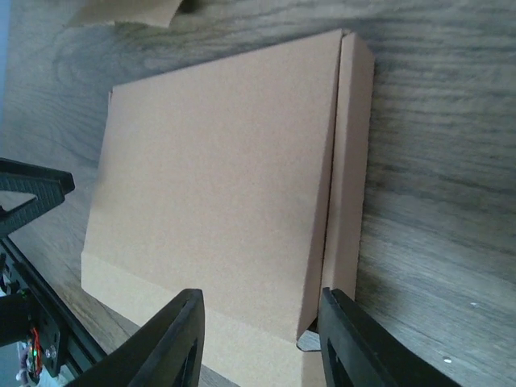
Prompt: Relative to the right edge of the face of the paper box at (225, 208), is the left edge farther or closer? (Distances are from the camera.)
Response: farther

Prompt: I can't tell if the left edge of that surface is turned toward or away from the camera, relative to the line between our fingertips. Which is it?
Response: away

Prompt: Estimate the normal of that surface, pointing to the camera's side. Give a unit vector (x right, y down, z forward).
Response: [-0.60, -0.12, -0.79]

